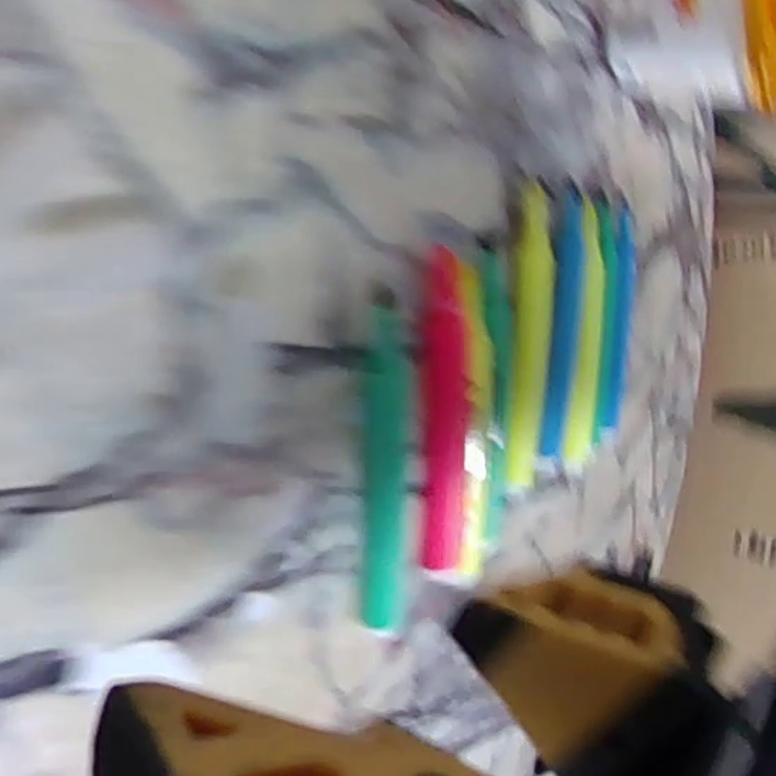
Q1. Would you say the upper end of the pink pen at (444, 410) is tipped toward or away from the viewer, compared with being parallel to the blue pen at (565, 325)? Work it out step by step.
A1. Ends: upper (435, 247); lower (441, 571)
Axis, lower to upper (right, down, forward): x=-0.07, y=-0.94, z=-0.34
Other ends: upper (572, 190); lower (548, 458)
Other axis, lower to upper: x=0.11, y=-0.99, z=-0.07
Result: toward the viewer

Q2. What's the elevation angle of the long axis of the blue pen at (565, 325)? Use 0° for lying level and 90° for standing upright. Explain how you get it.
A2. Ends: lower (548, 458); upper (572, 190)
Axis, upper to lower (right, down, forward): x=-0.11, y=0.99, z=0.07
Up: x=0.83, y=0.17, z=-0.53
Result: 2°

